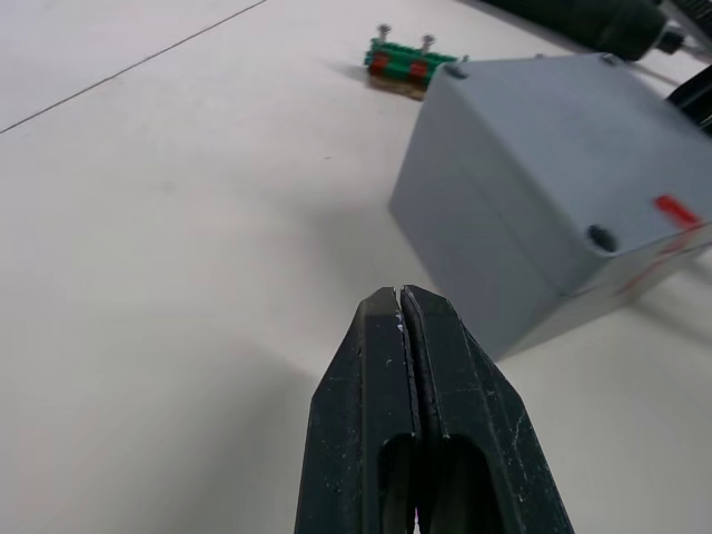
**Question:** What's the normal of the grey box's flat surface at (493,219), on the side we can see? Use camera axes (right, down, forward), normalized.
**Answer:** (-0.87, 0.20, -0.44)

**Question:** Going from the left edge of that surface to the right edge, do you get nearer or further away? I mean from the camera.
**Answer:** Nearer

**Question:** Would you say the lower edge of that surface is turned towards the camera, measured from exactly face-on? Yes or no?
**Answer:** No

